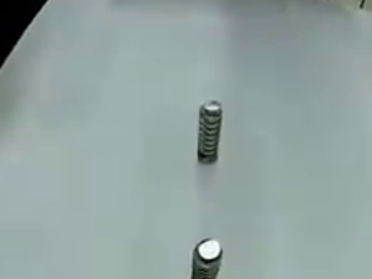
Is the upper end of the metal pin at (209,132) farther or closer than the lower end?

closer

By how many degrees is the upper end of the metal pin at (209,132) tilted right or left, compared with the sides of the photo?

5 degrees right

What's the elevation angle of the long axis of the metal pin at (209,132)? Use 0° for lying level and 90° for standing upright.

88 degrees

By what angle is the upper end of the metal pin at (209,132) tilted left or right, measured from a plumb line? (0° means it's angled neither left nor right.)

1 degree left

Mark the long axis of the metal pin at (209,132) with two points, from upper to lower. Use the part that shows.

(211,101) and (206,163)

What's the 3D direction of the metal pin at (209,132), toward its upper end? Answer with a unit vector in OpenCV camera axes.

x=0.00, y=-0.65, z=-0.76

